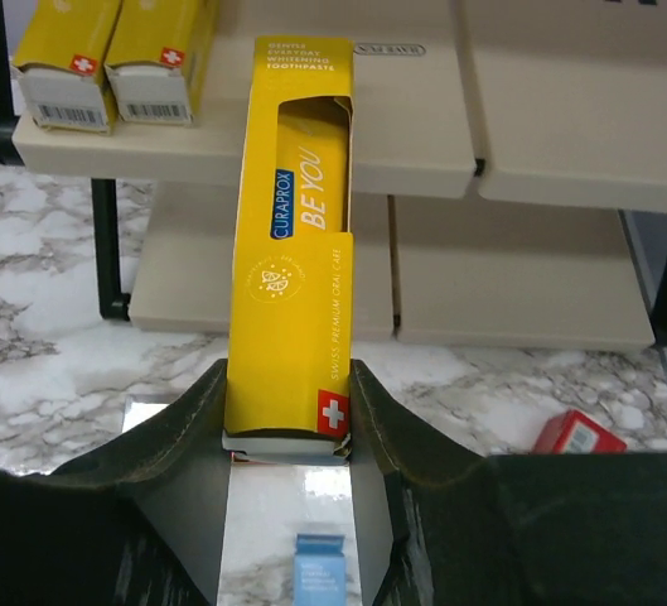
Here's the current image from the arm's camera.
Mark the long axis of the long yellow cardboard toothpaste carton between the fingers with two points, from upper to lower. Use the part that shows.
(309, 37) and (285, 461)
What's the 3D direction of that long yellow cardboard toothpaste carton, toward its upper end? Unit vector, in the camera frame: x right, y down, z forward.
(0.01, -0.89, 0.46)
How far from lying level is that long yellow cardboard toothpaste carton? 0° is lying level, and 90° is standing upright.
2 deg.
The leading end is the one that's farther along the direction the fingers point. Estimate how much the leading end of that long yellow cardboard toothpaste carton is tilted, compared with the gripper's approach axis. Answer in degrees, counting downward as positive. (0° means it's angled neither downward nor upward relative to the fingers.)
-13
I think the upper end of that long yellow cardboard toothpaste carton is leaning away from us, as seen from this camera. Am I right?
Yep.
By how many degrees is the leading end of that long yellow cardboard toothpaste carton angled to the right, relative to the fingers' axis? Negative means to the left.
3
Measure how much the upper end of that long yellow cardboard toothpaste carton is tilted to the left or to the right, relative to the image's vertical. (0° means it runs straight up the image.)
3 deg right.
